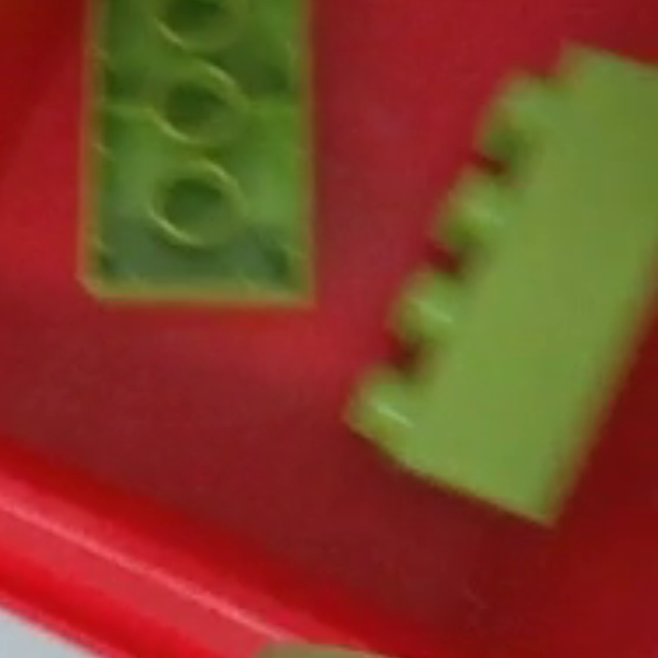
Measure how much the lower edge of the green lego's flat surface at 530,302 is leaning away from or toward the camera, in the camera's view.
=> Toward the camera by 7°.
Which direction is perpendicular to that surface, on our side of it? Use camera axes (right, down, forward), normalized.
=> x=0.05, y=-0.11, z=-0.99
